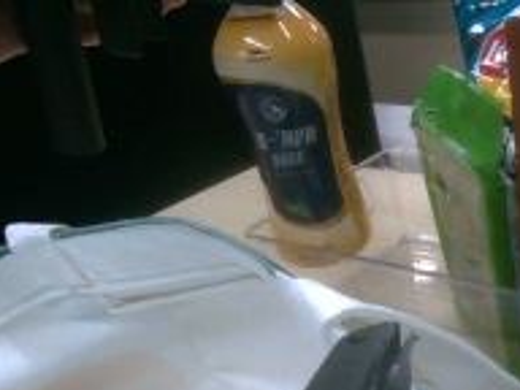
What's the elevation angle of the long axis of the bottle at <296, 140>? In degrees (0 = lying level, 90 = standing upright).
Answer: 87°
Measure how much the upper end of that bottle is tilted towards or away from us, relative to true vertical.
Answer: 3° towards
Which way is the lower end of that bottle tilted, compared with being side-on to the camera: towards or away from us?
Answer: away
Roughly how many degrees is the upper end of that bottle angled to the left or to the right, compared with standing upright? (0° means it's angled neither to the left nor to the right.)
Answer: 1° right
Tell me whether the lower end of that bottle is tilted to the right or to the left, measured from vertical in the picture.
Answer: right
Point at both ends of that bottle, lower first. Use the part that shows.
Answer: <330, 262> and <257, 0>
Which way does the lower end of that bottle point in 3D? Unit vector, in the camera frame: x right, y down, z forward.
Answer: [0.26, 0.89, 0.38]
